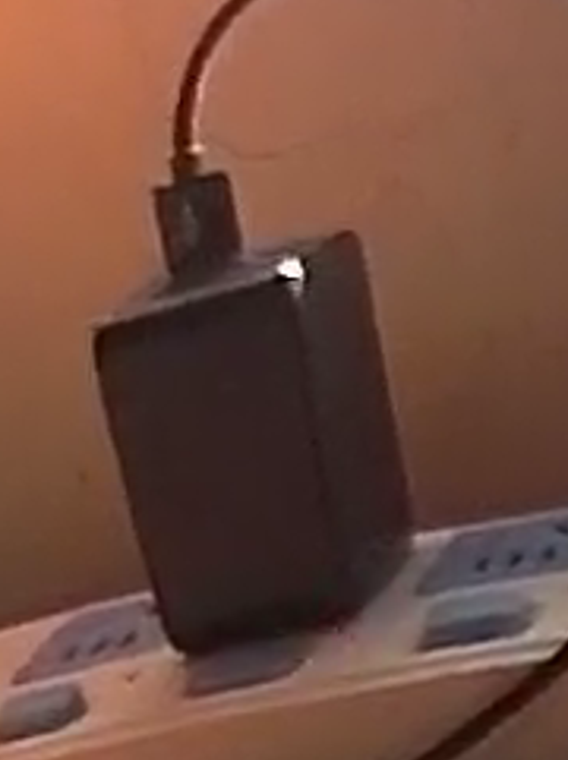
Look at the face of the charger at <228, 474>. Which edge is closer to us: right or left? The right edge
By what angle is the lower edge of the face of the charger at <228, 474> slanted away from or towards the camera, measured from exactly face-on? Away from the camera by 20°
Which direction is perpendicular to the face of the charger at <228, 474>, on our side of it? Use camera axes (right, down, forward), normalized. (-0.20, 0.29, -0.94)
